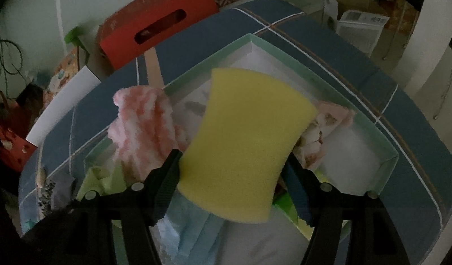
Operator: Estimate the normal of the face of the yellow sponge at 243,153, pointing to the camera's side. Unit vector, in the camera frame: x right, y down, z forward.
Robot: x=-0.20, y=-0.09, z=-0.98
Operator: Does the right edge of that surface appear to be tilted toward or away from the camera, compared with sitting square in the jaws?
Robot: Toward.
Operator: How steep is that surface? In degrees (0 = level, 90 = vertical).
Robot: 18°.
